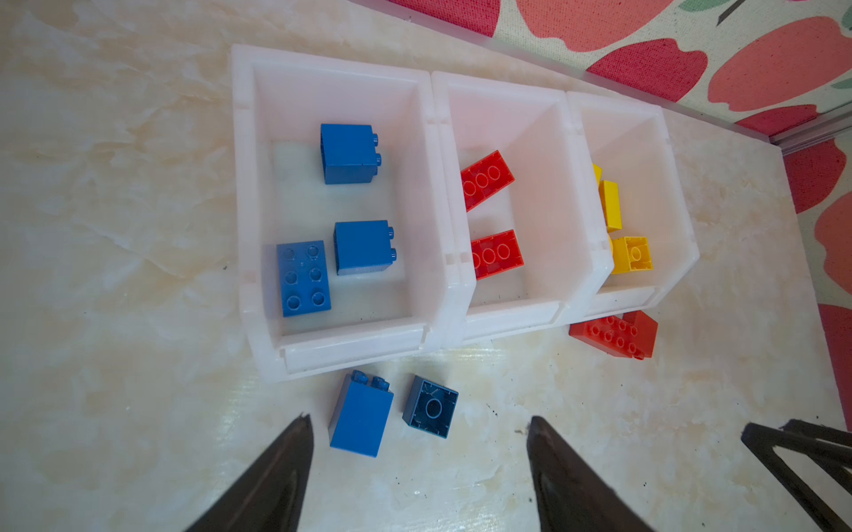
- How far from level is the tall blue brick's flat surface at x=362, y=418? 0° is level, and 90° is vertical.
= 1°.
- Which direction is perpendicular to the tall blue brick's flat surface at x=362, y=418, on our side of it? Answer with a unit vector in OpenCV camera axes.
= [0.32, -0.17, -0.93]
